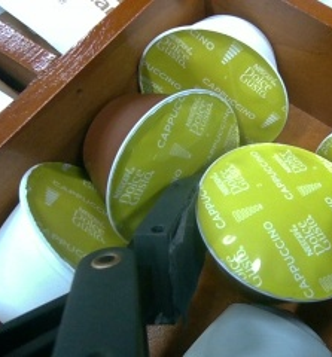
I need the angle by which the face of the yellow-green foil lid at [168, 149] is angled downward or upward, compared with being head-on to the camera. 17 deg downward
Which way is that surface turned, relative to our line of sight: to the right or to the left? To the right
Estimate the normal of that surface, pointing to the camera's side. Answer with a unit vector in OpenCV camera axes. [0.60, 0.29, -0.74]
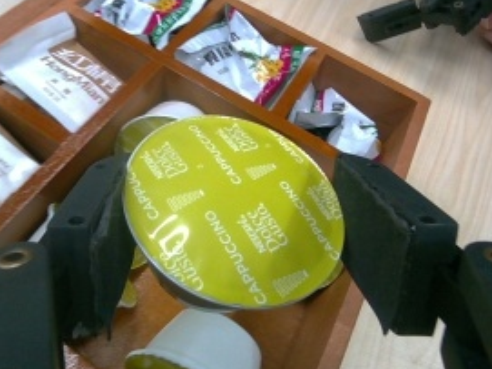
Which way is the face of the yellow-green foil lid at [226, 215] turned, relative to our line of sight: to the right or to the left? To the right
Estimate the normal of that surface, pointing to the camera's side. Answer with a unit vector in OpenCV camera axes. [0.19, -0.54, -0.82]
